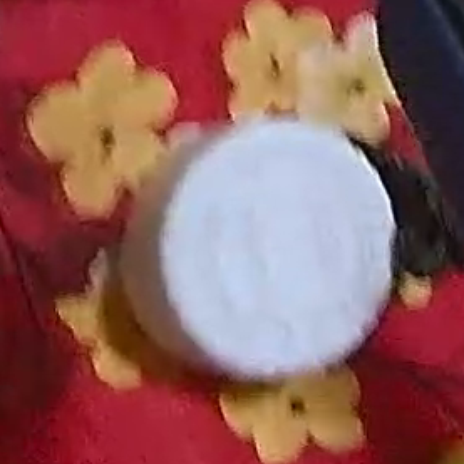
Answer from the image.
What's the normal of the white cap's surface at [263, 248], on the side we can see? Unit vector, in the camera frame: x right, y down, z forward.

(0.45, -0.08, -0.89)

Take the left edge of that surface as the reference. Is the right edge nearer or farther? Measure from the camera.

Farther

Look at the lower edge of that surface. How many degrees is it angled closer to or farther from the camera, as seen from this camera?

5 degrees closer

